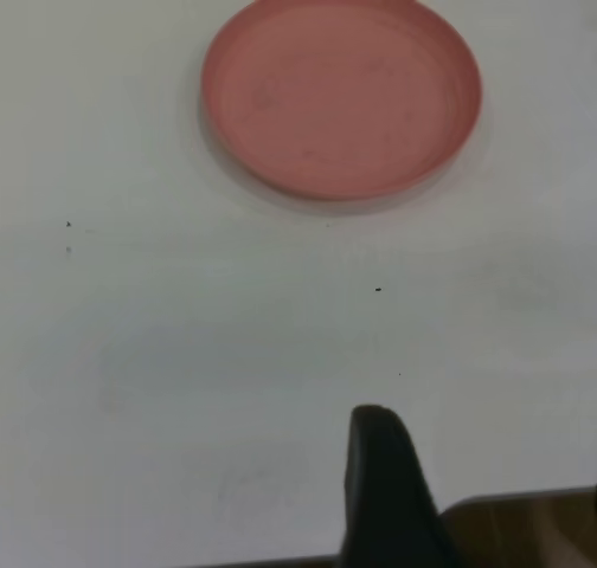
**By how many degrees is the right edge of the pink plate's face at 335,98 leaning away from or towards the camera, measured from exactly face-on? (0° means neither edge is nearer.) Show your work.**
Normal (right, down, forward): x=0.07, y=-0.43, z=-0.90
Result: 7° away from the camera

